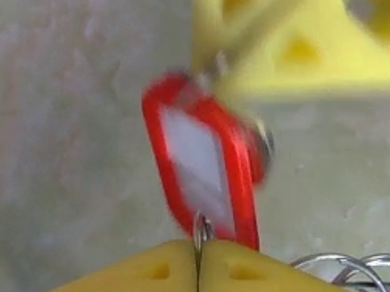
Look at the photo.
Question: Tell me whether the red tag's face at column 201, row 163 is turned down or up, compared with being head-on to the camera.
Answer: down

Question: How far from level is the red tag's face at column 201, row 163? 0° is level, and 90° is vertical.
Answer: 77 degrees

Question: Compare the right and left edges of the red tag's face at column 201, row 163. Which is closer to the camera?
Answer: right

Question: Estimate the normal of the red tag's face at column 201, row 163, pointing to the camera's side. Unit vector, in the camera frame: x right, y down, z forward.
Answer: x=-0.66, y=0.53, z=-0.54

